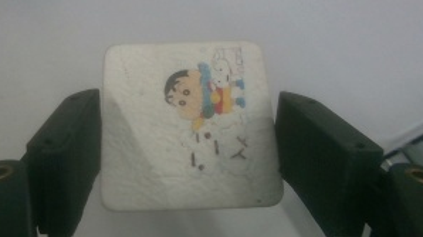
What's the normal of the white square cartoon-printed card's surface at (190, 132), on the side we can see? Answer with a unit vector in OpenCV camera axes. x=0.14, y=-0.21, z=-0.97
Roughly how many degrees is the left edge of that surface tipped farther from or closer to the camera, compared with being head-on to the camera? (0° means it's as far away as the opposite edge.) Closer by 4 deg.
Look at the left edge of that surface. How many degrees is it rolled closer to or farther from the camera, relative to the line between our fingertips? Farther by 2 deg.
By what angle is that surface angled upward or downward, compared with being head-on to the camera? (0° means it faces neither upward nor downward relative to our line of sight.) Up by 9 deg.
